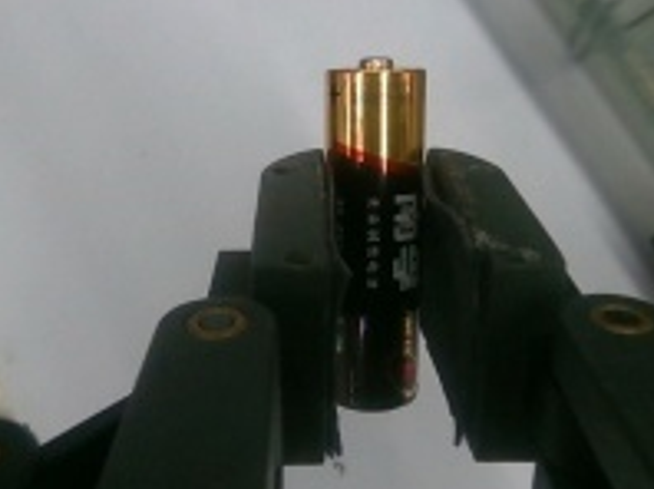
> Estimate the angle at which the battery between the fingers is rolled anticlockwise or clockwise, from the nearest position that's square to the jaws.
Anticlockwise by 3°
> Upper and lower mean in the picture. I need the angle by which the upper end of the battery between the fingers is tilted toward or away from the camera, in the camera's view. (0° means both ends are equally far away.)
Toward by 10°
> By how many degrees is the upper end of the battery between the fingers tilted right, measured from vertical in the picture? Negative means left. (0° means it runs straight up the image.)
-2
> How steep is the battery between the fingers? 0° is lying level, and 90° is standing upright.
12°
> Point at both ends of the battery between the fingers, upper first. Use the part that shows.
(374, 57) and (386, 408)
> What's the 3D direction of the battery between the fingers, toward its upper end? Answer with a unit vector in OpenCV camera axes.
x=-0.05, y=-0.98, z=-0.18
